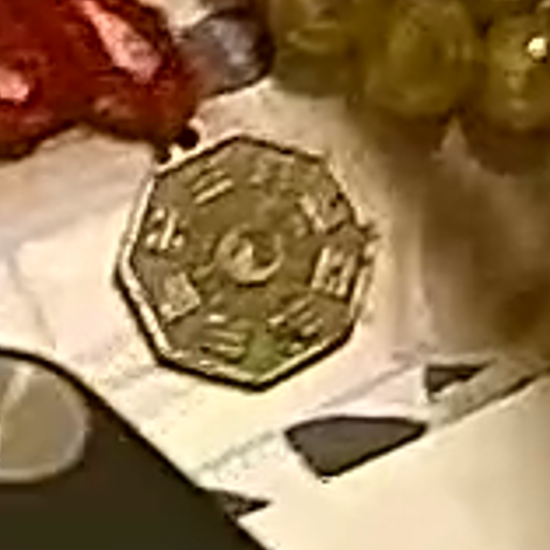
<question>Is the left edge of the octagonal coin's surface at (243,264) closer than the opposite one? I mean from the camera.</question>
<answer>yep</answer>
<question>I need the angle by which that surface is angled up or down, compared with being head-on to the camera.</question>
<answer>24 deg up</answer>
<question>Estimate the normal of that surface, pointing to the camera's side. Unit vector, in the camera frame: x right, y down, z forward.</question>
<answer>x=0.25, y=-0.39, z=-0.89</answer>
